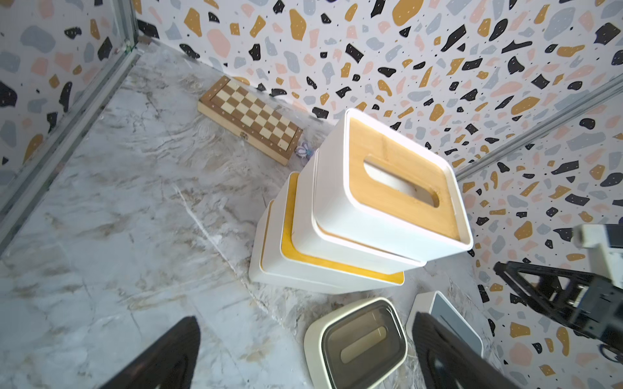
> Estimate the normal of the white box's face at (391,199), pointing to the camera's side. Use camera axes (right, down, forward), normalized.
(0.45, -0.42, -0.79)
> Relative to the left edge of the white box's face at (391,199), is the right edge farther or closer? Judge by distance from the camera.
Farther
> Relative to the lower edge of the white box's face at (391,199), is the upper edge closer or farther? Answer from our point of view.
Farther
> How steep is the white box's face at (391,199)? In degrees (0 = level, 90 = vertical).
2 degrees
